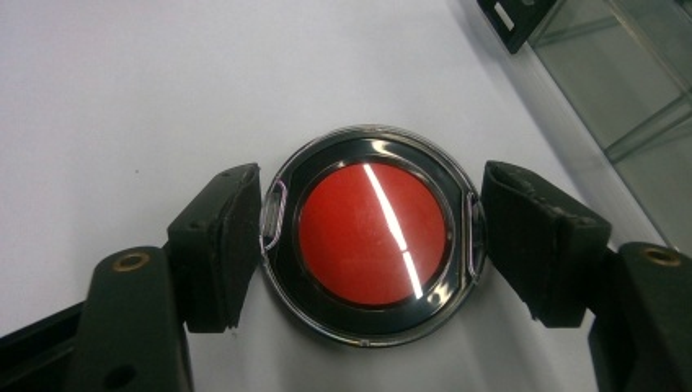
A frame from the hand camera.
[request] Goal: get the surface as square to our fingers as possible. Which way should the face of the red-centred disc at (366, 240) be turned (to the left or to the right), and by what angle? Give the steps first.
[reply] Normal (right, down, forward): (0.01, -0.33, -0.95)
Fingers: (-0.01, -0.31, 0.95)
Result: 0 degrees
